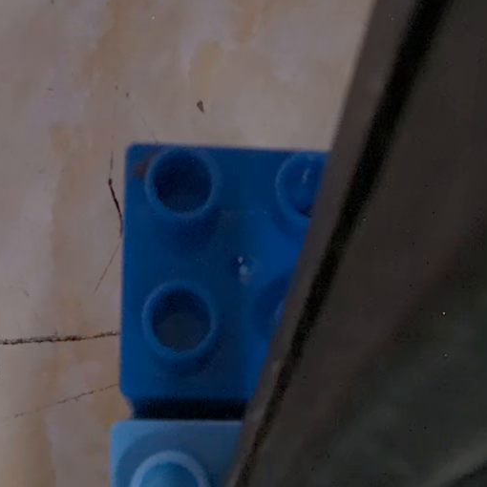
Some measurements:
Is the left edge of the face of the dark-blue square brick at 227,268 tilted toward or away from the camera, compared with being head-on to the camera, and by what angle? toward the camera by 1°
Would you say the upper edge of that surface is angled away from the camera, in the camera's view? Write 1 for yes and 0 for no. 1
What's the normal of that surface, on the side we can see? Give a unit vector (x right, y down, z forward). x=0.03, y=-0.34, z=-0.94
